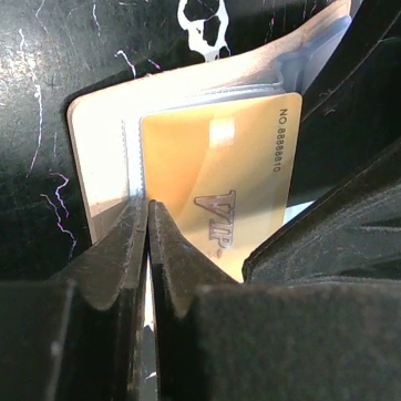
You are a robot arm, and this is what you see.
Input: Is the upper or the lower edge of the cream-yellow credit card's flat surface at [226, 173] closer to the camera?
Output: the upper edge
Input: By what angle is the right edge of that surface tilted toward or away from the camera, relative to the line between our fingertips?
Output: away from the camera by 12°
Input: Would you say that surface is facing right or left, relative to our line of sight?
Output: right
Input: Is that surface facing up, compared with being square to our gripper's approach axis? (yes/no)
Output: yes
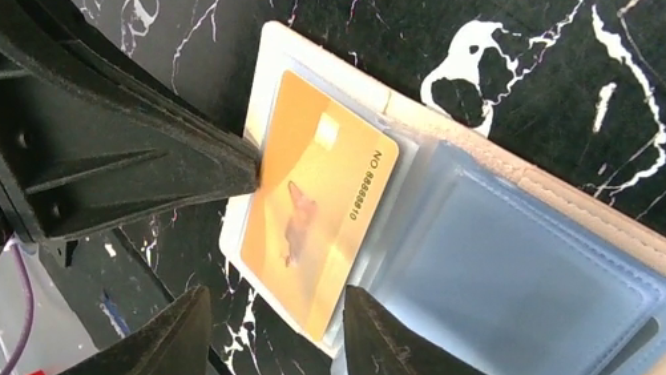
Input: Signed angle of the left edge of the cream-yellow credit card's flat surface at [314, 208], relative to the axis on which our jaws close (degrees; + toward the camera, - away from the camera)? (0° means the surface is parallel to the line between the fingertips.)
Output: -49
